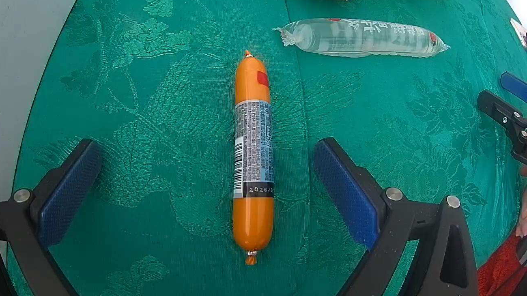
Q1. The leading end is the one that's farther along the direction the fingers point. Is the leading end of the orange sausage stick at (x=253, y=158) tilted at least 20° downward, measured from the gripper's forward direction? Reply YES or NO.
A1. NO

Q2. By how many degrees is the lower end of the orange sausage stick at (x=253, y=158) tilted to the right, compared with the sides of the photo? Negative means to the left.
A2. 0

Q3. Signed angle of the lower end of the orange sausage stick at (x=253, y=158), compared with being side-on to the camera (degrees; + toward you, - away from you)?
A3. 15

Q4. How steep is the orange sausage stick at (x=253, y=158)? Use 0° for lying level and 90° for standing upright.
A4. 1°

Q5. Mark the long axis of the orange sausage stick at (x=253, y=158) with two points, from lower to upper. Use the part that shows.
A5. (x=250, y=264) and (x=250, y=50)

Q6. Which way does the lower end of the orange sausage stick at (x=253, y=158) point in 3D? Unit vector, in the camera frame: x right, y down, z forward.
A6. x=0.03, y=0.97, z=-0.25

